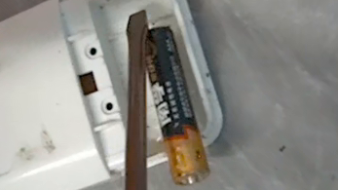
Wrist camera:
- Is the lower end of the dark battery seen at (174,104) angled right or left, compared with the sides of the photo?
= Right.
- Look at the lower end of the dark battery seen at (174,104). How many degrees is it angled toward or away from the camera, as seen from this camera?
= Toward the camera by 21°.
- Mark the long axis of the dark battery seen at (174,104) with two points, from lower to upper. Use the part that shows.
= (192,183) and (156,26)
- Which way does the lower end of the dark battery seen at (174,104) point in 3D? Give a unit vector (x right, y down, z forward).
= (0.22, 0.90, -0.37)
